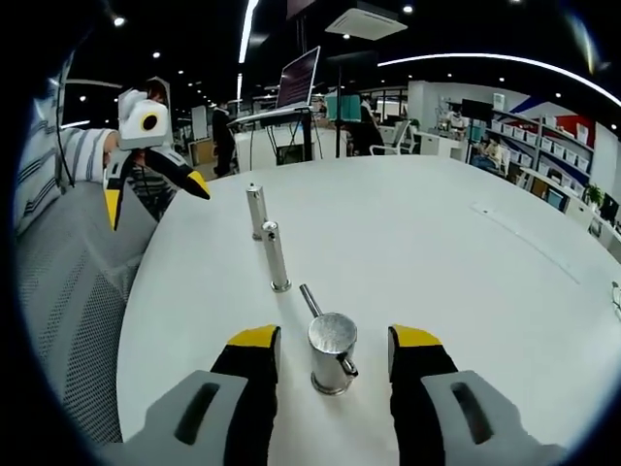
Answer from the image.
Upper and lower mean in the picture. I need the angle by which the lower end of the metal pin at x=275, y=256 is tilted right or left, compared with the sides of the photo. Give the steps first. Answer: Ends: lower x=282, y=291; upper x=268, y=220
Result: right by 11 degrees
